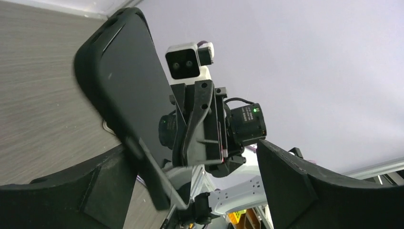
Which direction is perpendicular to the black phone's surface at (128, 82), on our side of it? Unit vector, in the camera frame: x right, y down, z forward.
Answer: (0.99, -0.09, -0.12)
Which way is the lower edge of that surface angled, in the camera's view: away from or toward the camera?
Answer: toward
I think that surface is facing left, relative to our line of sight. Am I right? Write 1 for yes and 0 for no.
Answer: 0
